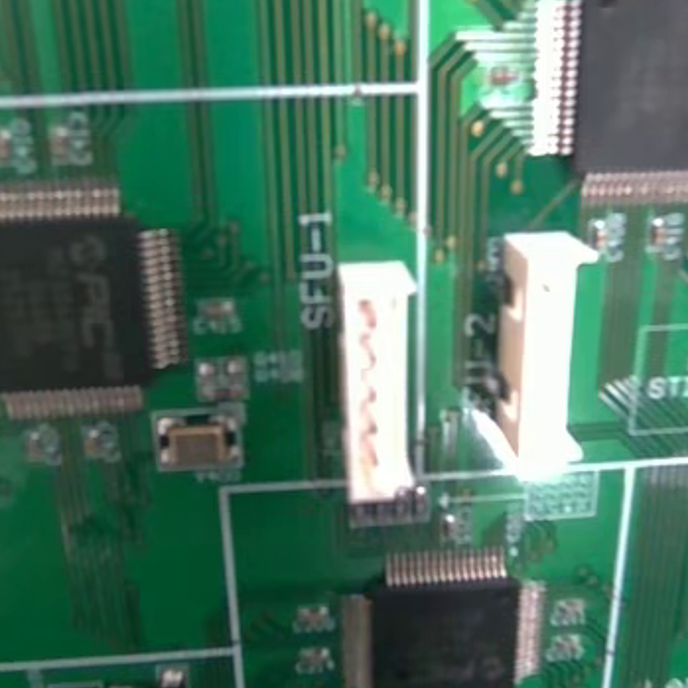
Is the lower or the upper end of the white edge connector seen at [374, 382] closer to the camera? Upper
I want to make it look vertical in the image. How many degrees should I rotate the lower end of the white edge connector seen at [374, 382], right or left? Turn it left by 1°
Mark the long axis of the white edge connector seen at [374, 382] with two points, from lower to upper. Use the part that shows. [377, 503] and [371, 262]
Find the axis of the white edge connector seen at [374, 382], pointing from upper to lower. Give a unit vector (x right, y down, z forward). x=0.04, y=0.95, z=0.31
